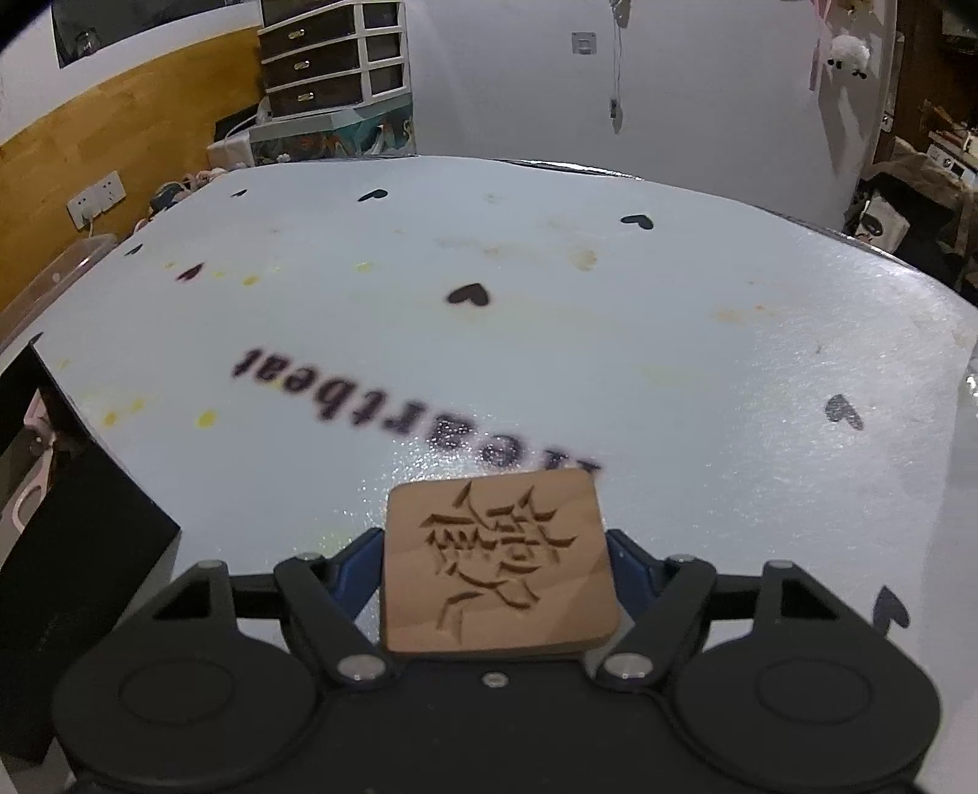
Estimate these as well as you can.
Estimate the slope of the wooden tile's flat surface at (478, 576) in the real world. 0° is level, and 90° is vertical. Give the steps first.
Normal (right, down, forward): (-0.04, -0.69, -0.72)
Up: (-0.07, -0.68, -0.73)
Result: 2°
